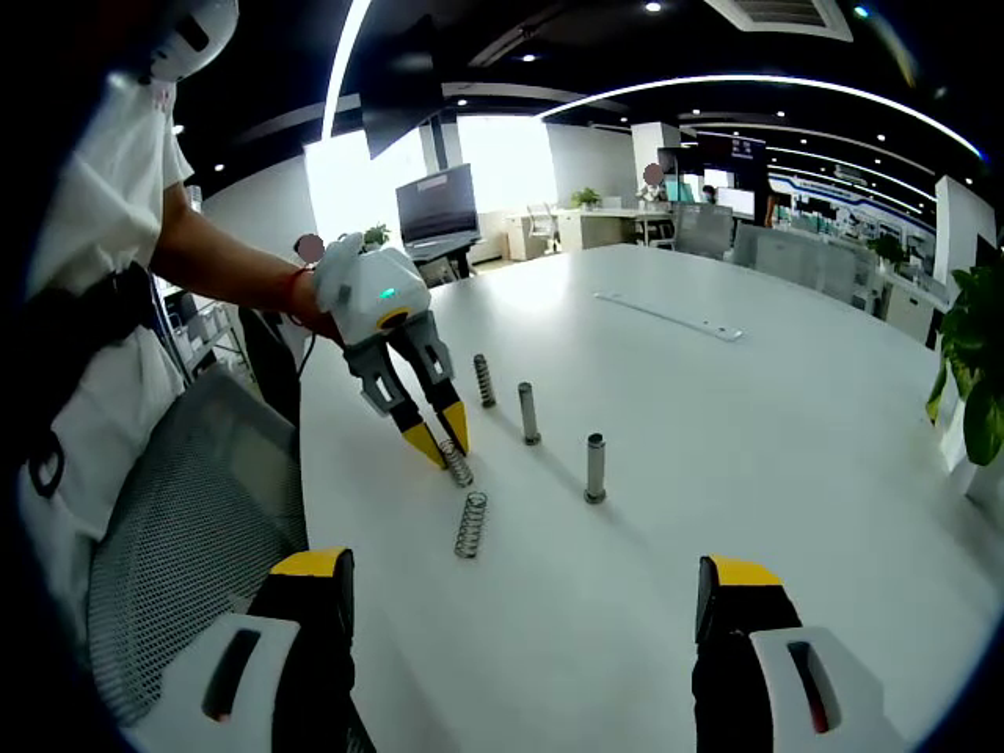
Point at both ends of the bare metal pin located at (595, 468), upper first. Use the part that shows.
(596, 433) and (593, 502)
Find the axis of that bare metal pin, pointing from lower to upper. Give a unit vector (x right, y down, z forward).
(-0.15, -0.85, -0.50)
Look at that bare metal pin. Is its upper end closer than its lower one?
yep
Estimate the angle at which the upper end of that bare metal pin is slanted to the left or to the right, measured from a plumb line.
0°
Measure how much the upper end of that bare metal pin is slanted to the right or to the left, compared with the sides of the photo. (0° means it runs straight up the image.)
to the right by 2°
